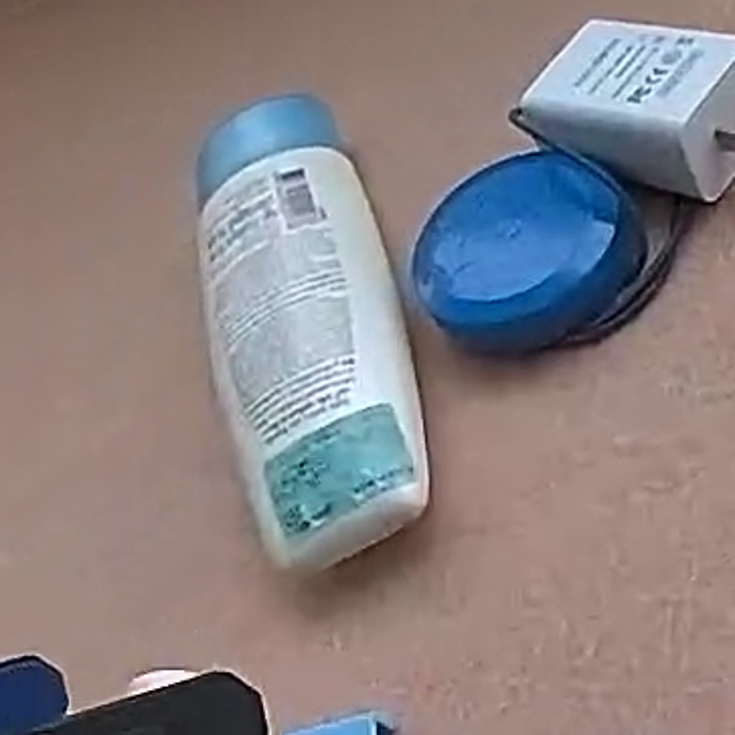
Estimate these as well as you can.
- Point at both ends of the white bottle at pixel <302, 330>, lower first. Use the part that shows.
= <353, 560> and <257, 100>
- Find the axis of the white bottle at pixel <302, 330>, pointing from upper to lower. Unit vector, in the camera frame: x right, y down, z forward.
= x=0.19, y=0.74, z=-0.64
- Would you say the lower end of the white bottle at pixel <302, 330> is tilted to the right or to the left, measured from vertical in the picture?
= Right.
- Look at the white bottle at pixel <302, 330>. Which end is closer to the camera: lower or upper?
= Lower.
